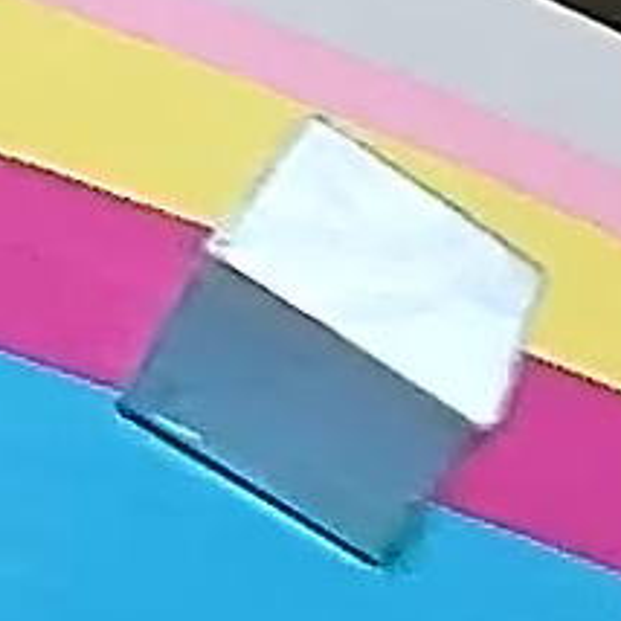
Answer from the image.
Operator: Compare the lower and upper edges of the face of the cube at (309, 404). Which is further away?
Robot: lower
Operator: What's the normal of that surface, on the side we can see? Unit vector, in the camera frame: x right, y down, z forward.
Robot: (-0.29, 0.52, -0.80)
